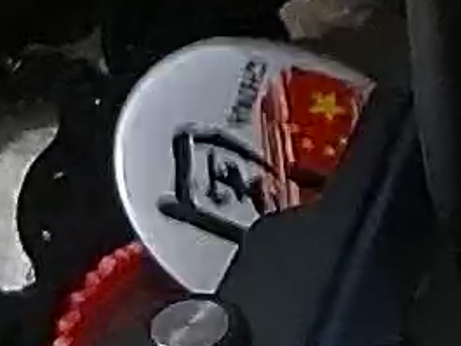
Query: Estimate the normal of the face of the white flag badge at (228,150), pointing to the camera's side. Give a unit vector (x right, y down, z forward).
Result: x=-0.12, y=-0.24, z=-0.96
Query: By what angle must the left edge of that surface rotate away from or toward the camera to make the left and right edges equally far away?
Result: turn it 7 deg toward the camera
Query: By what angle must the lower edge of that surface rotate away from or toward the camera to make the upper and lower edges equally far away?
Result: turn it 15 deg away from the camera
